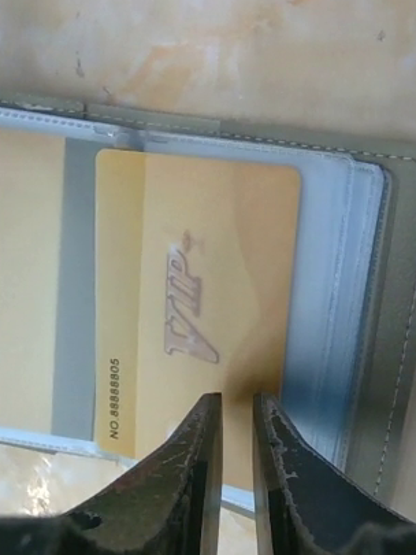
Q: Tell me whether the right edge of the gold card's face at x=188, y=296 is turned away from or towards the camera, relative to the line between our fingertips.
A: Towards.
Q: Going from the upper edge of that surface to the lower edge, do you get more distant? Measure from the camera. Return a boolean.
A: True
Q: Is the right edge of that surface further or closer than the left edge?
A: Closer.
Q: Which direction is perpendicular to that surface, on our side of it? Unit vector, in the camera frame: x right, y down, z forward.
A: x=-0.42, y=0.18, z=-0.89
